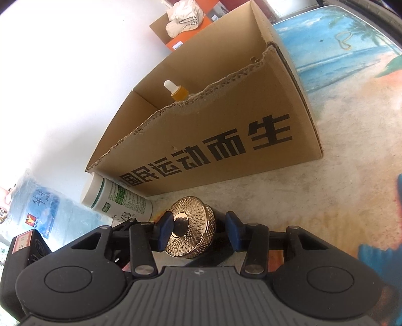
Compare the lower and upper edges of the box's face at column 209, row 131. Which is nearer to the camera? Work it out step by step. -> Normal (right, down, forward): x=-0.15, y=0.85, z=-0.50
Result: Upper.
